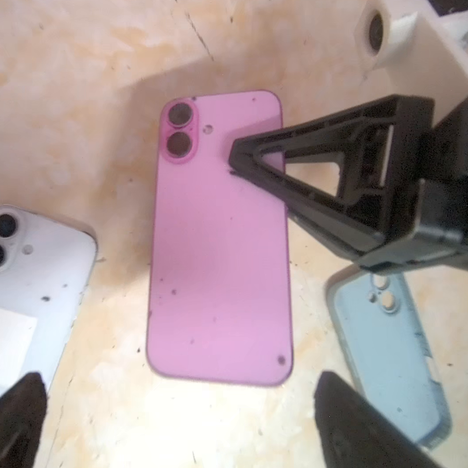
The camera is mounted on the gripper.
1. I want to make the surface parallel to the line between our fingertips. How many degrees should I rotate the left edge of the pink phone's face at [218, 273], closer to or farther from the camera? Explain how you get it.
Normal (right, down, forward): x=0.01, y=-0.21, z=-0.98
Line between the fingertips: x=0.98, y=-0.01, z=0.19
Result: Turn it 10° closer to the camera
